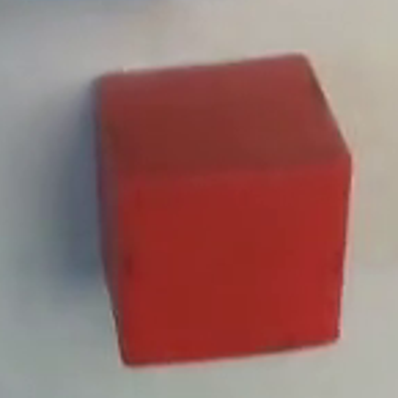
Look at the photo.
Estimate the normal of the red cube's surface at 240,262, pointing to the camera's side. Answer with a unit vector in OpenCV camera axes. (0.15, 0.50, -0.85)
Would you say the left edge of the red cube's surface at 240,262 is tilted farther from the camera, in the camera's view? Nope.
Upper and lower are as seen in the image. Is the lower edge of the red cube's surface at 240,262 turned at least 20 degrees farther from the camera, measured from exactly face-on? Yep.
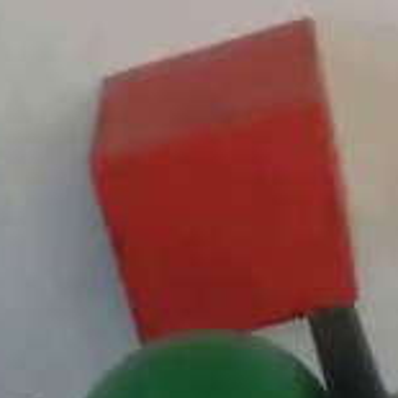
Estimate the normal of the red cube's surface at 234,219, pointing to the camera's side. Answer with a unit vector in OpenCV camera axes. (-0.01, 0.41, -0.91)
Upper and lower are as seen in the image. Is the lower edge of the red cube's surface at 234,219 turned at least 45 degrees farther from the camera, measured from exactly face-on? Nope.
